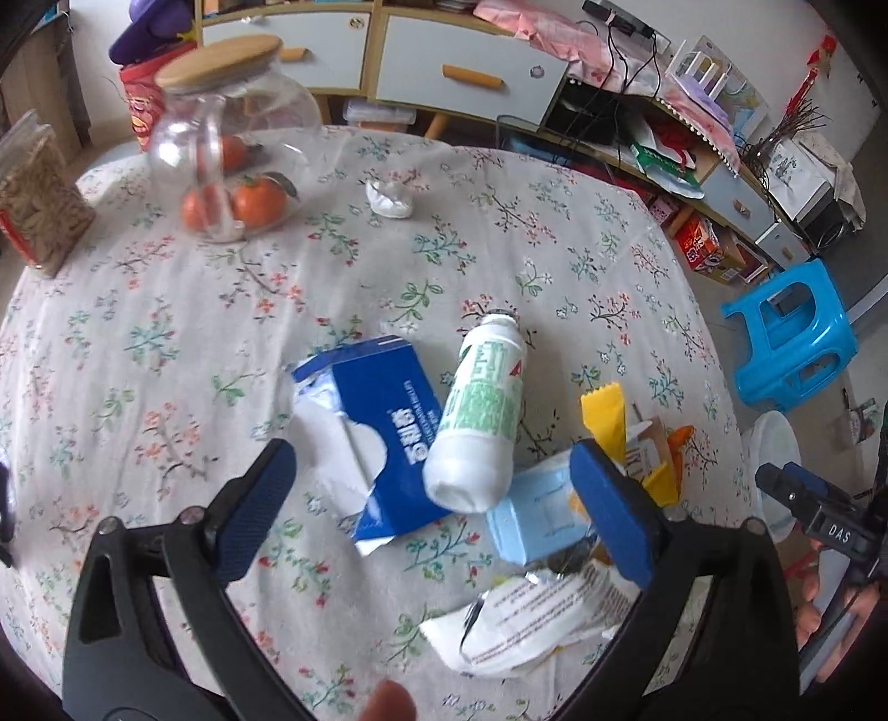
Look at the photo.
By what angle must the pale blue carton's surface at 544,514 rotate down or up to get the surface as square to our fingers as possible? Turn it 42° down
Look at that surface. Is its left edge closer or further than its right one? Closer
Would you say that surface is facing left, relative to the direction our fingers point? No
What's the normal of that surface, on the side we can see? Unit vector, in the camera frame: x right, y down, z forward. [0.22, -0.41, -0.88]
